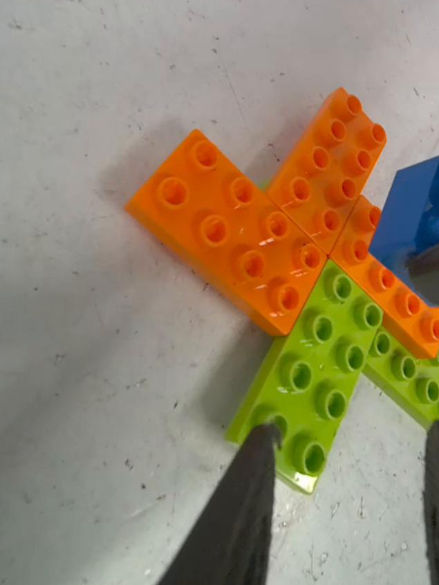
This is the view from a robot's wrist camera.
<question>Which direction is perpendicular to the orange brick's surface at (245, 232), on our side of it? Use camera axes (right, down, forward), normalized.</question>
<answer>x=0.39, y=-0.05, z=-0.92</answer>
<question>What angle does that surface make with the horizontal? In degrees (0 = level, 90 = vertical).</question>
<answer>4 degrees</answer>
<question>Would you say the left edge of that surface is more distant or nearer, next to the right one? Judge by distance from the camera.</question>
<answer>nearer</answer>
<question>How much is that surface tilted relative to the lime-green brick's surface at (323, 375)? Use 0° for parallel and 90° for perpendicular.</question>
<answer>1 degree</answer>
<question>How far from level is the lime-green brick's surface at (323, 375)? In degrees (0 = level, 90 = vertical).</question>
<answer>3 degrees</answer>
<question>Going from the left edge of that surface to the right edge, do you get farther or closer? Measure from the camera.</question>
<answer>farther</answer>
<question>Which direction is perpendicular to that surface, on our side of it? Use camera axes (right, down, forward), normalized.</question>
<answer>x=0.41, y=-0.06, z=-0.91</answer>
